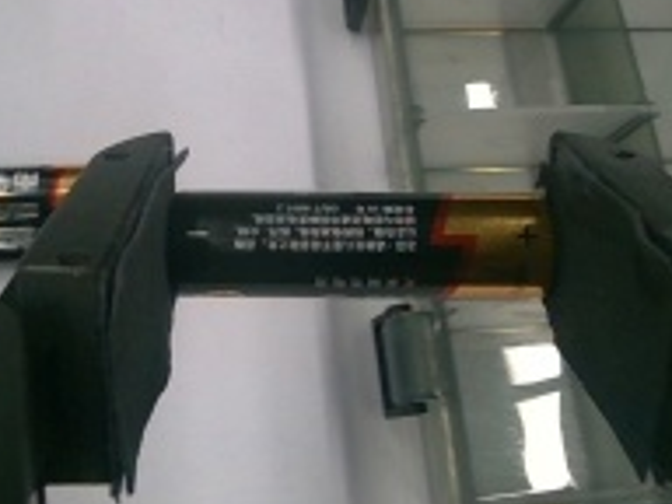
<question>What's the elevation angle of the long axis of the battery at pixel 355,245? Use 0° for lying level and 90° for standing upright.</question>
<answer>7°.</answer>
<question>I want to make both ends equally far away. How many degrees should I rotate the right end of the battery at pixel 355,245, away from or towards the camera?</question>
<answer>Turn it 3° towards the camera.</answer>
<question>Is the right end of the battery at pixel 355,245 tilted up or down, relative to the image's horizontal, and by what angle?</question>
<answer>0°.</answer>
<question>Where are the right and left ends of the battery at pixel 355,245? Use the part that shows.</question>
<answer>548,246 and 168,245</answer>
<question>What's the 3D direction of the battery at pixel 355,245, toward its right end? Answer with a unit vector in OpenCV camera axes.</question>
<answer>(1.00, 0.00, 0.02)</answer>
